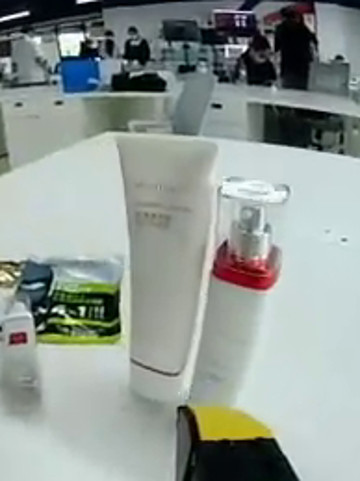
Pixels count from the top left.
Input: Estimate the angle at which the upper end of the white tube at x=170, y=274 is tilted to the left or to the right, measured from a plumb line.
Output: 0°
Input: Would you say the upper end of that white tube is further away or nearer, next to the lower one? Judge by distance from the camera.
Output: nearer
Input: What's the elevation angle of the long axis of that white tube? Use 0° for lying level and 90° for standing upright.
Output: 87°
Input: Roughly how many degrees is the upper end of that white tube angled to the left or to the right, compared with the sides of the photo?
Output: right by 3°
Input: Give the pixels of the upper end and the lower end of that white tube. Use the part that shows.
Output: x=170, y=134 and x=153, y=413
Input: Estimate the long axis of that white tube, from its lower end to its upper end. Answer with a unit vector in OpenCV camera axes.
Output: x=0.04, y=-0.92, z=-0.38
